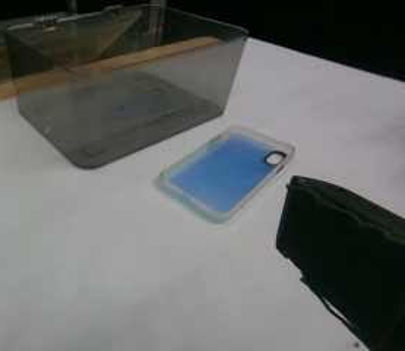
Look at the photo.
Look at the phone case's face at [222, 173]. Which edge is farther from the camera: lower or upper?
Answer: The upper edge
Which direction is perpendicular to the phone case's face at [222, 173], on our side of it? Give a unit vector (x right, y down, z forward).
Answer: x=0.21, y=-0.77, z=-0.60
